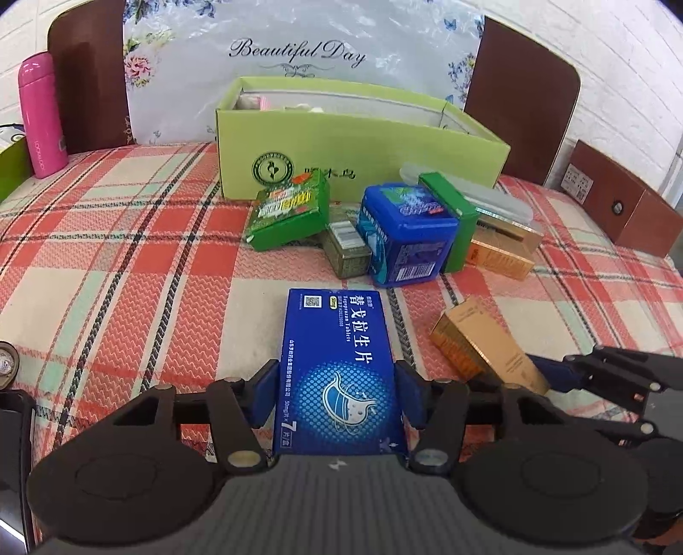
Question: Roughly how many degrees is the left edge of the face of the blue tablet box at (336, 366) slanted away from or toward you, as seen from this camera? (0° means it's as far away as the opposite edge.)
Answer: Away by 1 deg

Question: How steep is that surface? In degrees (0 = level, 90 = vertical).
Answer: 10 deg

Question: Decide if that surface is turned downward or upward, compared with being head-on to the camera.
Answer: Up

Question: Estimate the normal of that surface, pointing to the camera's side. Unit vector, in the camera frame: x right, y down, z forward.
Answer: x=0.00, y=-0.77, z=-0.64

